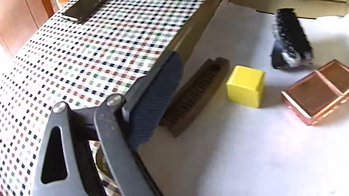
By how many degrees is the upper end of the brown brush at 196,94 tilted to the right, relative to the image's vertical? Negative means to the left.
37
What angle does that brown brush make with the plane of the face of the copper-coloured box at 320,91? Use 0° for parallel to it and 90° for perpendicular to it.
0 degrees
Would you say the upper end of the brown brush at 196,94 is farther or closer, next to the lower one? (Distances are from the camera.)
farther
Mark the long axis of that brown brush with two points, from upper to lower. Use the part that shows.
224,57 and 167,131
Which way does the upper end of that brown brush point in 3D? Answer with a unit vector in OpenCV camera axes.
(0.61, -0.73, 0.32)
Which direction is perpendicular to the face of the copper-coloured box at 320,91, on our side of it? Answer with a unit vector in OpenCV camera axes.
(-0.28, -0.57, -0.77)
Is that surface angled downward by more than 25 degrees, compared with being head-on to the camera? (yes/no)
no
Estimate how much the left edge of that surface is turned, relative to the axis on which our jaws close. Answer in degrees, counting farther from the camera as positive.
1
